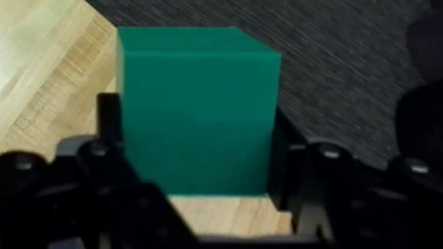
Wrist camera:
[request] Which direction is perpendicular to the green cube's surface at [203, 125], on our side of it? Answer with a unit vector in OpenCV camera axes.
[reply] x=0.24, y=0.32, z=-0.92
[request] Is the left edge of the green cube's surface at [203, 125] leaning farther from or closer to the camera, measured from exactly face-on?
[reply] closer to the camera
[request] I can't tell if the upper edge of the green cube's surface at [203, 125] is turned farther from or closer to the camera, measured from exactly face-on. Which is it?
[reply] closer to the camera
